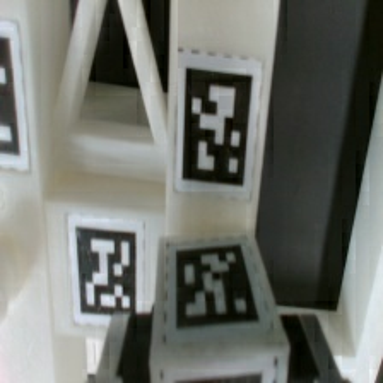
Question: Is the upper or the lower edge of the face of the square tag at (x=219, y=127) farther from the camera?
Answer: the lower edge

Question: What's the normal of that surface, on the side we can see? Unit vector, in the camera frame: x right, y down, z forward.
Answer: x=-0.02, y=0.36, z=-0.93

